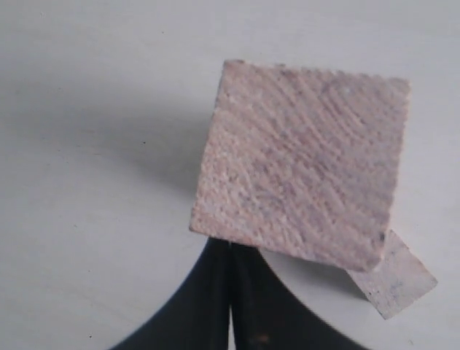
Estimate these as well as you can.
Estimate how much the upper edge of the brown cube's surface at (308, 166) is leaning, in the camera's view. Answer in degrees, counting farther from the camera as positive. 3
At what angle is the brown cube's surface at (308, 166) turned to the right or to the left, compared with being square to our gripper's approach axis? To the left by 15°
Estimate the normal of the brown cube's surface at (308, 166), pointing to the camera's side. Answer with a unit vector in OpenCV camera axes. x=-0.21, y=-0.03, z=-0.98
